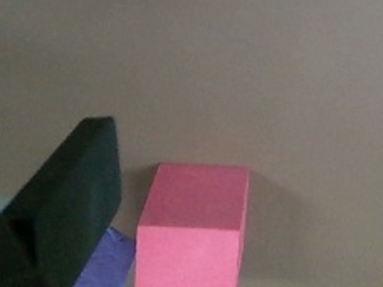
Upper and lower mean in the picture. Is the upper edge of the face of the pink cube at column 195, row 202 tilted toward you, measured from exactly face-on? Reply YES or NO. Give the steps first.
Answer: Normal (right, down, forward): [0.01, -0.84, -0.54]
Result: NO
